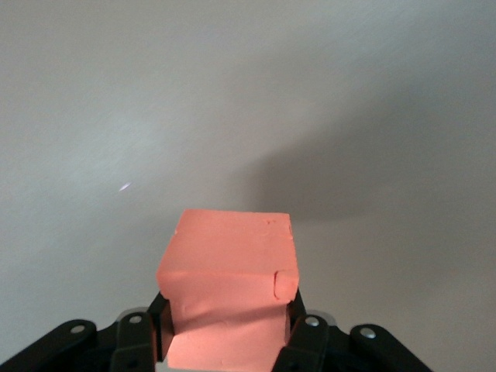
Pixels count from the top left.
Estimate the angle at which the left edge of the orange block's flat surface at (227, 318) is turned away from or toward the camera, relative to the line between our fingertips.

Away by 2 deg

